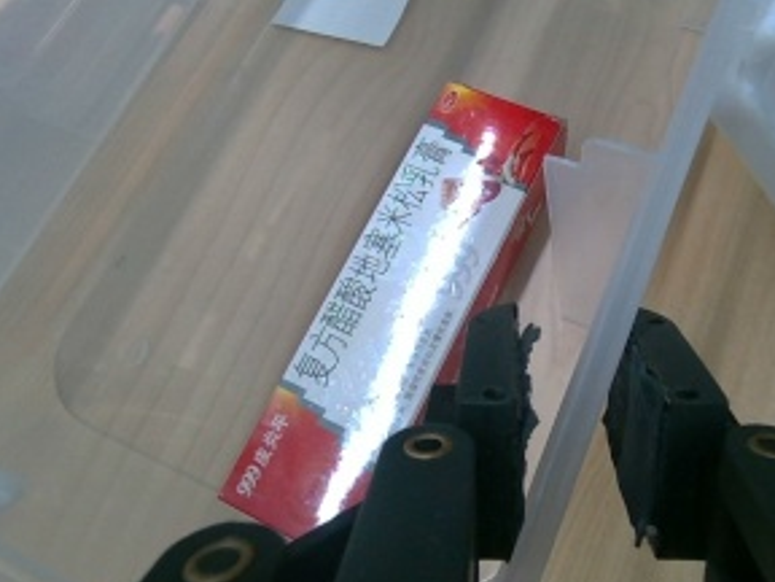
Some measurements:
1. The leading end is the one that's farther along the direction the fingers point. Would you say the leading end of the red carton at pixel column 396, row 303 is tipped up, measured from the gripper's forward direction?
Yes.
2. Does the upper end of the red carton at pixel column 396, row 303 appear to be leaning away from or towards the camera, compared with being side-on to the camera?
Away.
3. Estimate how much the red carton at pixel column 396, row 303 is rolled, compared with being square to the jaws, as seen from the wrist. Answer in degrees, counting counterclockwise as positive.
-30
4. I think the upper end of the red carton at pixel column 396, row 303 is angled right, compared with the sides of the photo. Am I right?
Yes.
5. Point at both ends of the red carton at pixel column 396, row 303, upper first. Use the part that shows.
column 514, row 90 and column 274, row 528
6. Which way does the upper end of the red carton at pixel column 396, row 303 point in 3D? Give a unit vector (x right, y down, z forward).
x=0.48, y=-0.87, z=0.15
